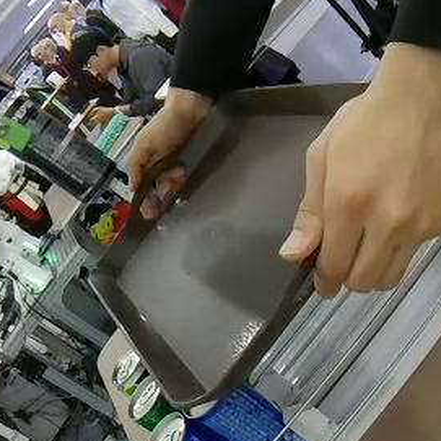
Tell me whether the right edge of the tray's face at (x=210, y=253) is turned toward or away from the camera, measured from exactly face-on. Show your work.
Normal (right, down, forward): [-0.72, -0.56, -0.42]
Result: toward
